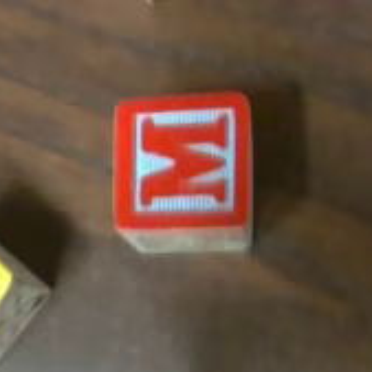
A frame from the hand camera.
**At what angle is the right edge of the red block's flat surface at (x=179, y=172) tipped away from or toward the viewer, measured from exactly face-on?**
Toward by 7 deg.

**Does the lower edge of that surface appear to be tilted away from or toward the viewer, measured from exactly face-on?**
Toward.

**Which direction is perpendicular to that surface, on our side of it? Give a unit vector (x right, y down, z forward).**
x=-0.11, y=-0.24, z=-0.96

